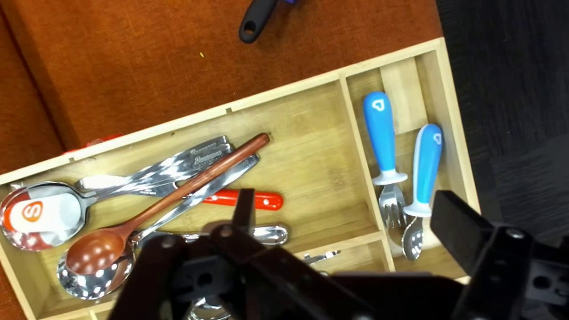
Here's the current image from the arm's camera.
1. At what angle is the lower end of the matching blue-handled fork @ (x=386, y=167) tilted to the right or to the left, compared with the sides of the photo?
8 deg to the right
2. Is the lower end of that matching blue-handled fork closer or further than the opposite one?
Further
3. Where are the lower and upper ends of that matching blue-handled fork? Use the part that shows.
(x=398, y=245) and (x=375, y=91)
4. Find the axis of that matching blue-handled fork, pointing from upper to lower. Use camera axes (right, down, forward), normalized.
[0.21, 0.95, 0.23]
